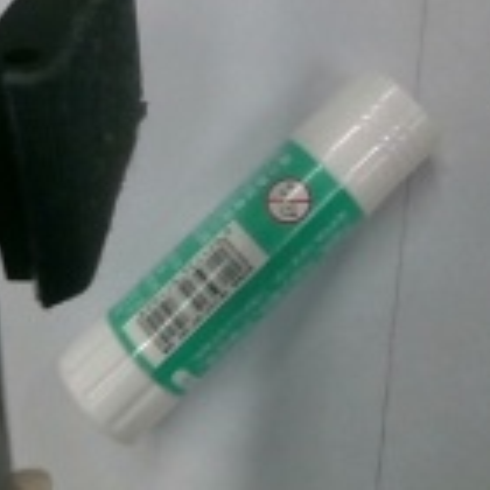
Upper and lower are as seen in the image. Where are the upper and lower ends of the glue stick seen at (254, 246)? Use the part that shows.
(405, 93) and (88, 413)
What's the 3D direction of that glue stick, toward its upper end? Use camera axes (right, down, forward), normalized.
(0.71, -0.70, -0.02)
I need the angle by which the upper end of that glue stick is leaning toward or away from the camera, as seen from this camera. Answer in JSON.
{"direction": "none", "degrees": 0}
